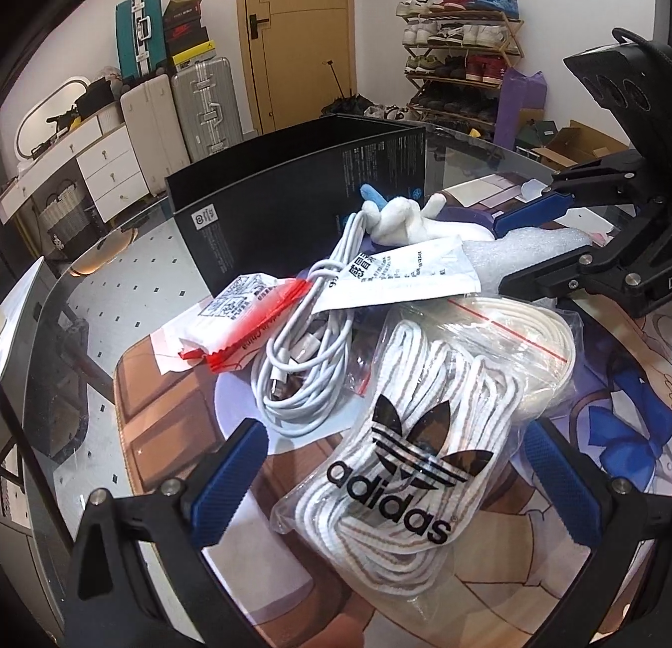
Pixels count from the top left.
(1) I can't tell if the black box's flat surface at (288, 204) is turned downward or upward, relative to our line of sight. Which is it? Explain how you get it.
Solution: Normal (right, down, forward): (0.55, 0.55, -0.63)
Result: down
